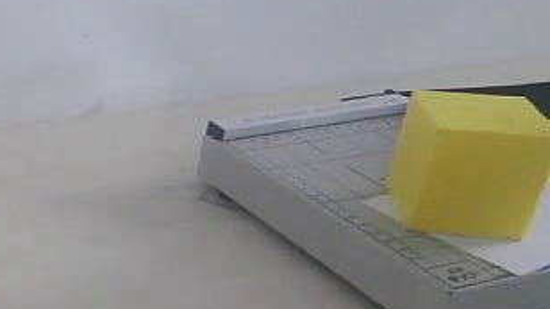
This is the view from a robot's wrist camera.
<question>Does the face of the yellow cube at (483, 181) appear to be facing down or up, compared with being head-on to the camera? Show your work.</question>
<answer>Normal (right, down, forward): x=0.09, y=0.38, z=-0.92
Result: Down.</answer>
